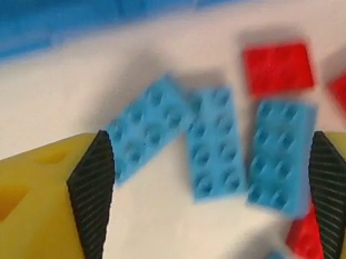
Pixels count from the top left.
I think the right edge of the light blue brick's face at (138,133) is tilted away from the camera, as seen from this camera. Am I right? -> No
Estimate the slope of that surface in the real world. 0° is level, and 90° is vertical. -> 14 degrees
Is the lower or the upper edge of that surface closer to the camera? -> The upper edge
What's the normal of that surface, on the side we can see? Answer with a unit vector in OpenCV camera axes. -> x=-0.08, y=0.25, z=-0.96
